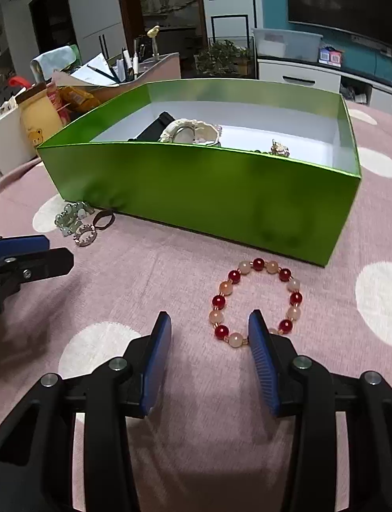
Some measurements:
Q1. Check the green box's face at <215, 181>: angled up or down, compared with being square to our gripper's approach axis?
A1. Down.

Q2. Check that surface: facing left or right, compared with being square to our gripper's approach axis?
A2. Left.

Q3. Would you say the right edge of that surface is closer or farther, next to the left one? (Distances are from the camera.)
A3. Closer.

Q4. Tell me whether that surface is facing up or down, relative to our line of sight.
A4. Down.

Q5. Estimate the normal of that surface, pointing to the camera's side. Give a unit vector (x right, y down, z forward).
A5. x=-0.42, y=0.75, z=-0.50

